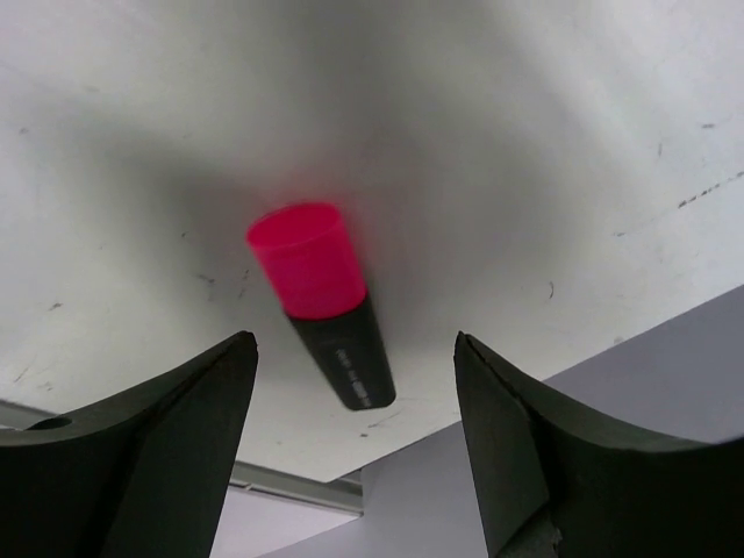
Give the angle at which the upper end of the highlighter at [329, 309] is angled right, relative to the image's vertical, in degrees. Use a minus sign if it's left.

-25

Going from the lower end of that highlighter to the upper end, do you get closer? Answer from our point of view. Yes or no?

Yes.

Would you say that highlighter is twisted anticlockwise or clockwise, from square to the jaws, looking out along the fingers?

Anticlockwise.

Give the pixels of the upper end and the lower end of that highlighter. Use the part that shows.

[282, 208] and [376, 411]

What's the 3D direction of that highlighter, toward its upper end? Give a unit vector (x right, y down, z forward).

x=-0.22, y=-0.66, z=-0.72

